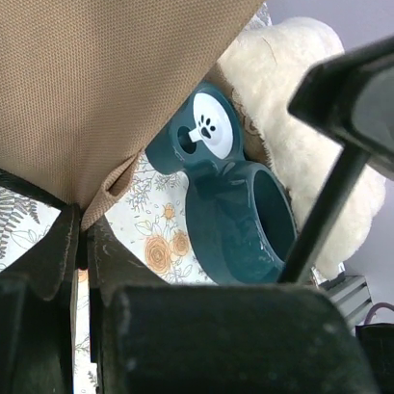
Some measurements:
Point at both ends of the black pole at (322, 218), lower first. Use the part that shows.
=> (287, 287) and (359, 147)
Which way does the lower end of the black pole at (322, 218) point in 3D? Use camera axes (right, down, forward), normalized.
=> x=-0.40, y=0.91, z=0.15
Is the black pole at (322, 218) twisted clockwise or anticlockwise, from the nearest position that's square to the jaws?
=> Clockwise.
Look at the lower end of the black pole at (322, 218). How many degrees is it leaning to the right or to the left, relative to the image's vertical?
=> 27° to the left.
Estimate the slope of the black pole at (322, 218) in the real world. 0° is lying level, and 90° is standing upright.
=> 34°.
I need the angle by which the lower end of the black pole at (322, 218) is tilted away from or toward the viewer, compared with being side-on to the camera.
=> 5° away from the viewer.
